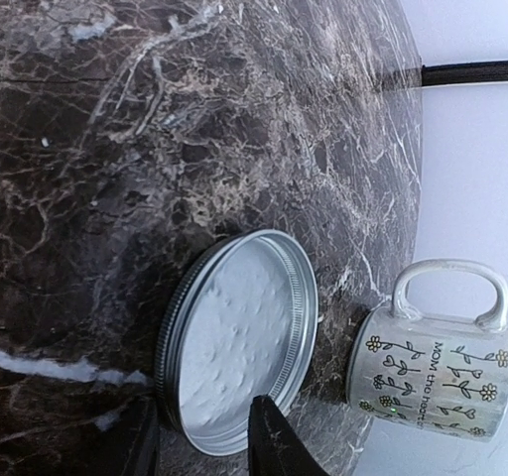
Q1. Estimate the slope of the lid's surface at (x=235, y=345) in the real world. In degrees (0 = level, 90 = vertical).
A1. 2°

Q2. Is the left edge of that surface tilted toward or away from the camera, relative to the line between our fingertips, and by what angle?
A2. Toward by 43°

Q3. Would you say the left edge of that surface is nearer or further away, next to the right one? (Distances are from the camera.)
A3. Nearer

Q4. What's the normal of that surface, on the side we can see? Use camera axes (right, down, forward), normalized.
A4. [0.78, 0.05, -0.62]

